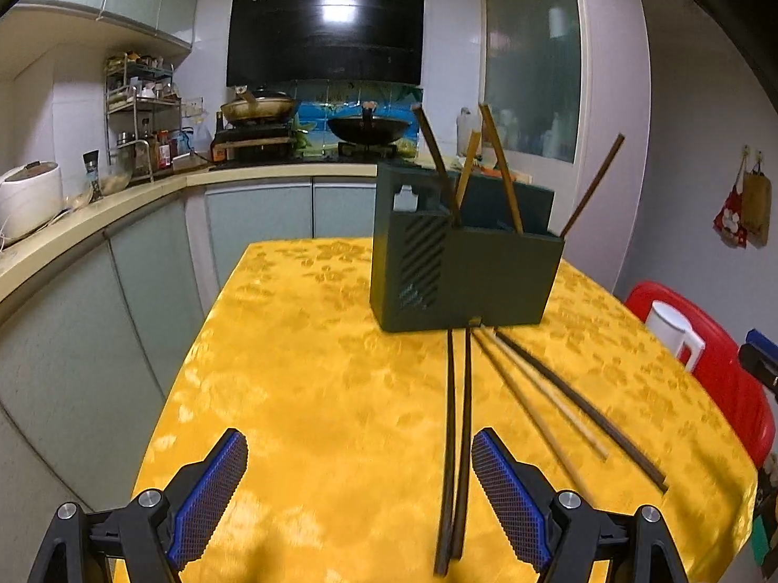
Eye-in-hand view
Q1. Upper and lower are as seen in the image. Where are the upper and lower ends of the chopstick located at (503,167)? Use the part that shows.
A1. (481,102) and (520,233)

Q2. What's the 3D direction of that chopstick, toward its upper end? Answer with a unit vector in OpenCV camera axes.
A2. x=-0.42, y=-0.58, z=-0.69

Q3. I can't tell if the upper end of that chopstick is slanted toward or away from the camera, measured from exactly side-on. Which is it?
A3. Toward.

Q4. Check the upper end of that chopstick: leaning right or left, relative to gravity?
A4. Left.

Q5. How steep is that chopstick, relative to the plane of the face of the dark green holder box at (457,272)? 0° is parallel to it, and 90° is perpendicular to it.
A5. 13 deg.

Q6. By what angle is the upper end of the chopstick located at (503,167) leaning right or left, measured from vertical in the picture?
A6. 16 deg left.

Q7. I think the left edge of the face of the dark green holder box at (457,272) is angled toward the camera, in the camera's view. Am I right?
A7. Yes.

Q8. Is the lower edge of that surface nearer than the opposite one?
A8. No.

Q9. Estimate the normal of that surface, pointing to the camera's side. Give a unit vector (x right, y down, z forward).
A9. x=0.23, y=0.46, z=-0.86

